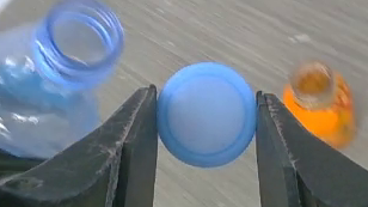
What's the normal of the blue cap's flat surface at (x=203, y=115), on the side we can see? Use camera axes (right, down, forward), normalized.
x=-0.04, y=-0.04, z=-1.00
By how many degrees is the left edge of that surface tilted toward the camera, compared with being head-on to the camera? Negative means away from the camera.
0
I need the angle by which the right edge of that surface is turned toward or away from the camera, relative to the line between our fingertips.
Away from the camera by 2°.
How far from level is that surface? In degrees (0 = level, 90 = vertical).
27°.
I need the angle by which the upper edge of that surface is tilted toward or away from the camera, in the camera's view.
Away from the camera by 1°.
